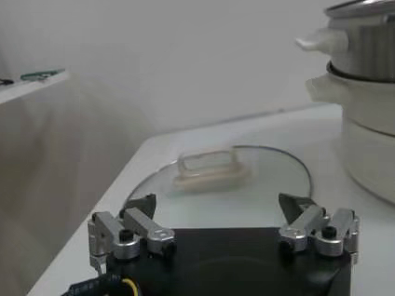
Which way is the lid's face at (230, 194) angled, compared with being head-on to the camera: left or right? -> Left.
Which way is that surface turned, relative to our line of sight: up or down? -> Up.
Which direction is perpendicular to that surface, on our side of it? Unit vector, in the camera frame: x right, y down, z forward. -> (-0.23, -0.89, -0.38)
